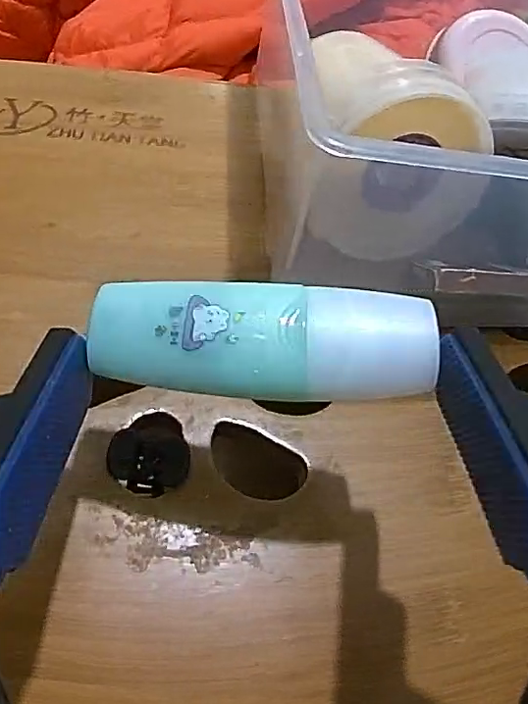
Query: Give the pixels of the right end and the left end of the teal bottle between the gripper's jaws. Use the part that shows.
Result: 437,355 and 86,323
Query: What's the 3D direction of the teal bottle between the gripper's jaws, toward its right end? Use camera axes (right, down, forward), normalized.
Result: (0.99, 0.09, -0.04)
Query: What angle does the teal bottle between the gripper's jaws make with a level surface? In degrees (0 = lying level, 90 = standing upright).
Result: 10°
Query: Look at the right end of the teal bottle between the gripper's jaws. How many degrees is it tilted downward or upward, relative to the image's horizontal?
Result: downward by 5°
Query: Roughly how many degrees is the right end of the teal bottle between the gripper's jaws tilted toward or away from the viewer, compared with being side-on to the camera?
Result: toward the viewer by 3°
